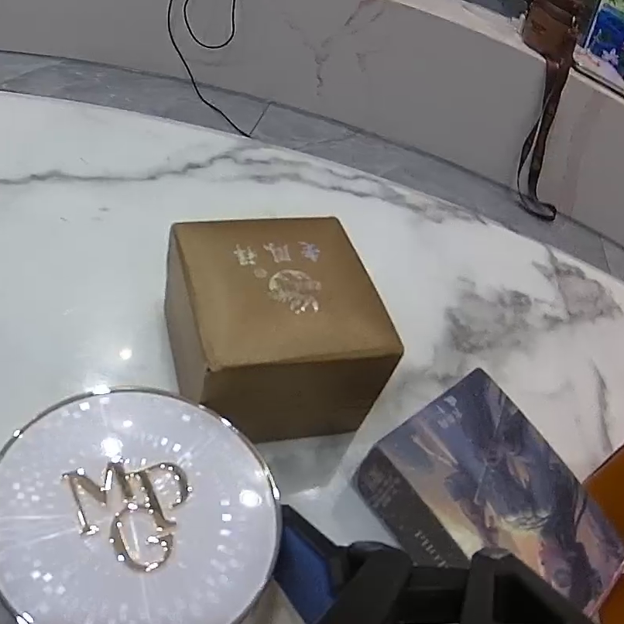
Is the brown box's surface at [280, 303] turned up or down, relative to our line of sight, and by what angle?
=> 41° up
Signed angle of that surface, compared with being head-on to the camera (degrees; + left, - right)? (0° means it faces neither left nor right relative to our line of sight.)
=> -15
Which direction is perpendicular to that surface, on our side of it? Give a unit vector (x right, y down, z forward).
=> [0.24, -0.63, -0.74]
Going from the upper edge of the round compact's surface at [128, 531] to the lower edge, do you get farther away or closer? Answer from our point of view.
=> closer
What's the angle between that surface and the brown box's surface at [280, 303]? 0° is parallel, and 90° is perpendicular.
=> 3°
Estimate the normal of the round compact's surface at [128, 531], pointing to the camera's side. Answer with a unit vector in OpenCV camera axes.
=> [0.23, -0.60, -0.77]
